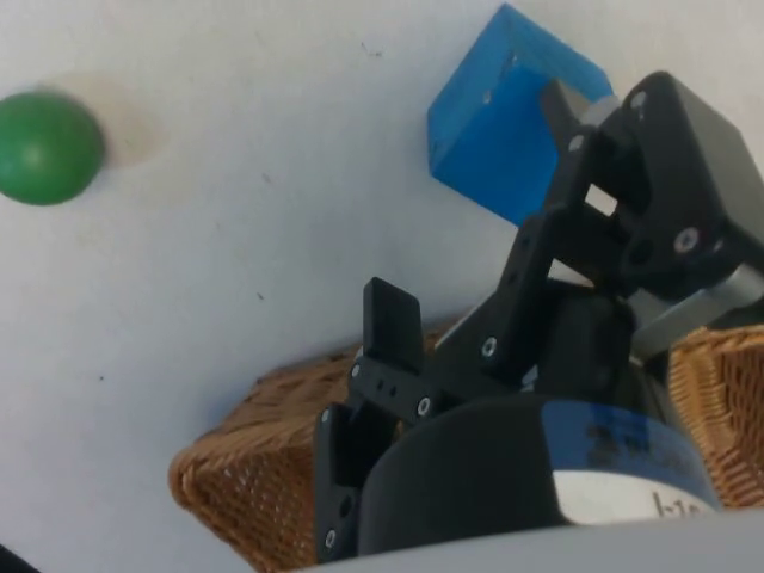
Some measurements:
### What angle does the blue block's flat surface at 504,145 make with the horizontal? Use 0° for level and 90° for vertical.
6°

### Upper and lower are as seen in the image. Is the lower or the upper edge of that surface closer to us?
upper

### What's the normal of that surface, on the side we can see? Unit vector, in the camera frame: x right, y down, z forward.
(-0.13, 0.69, -0.72)

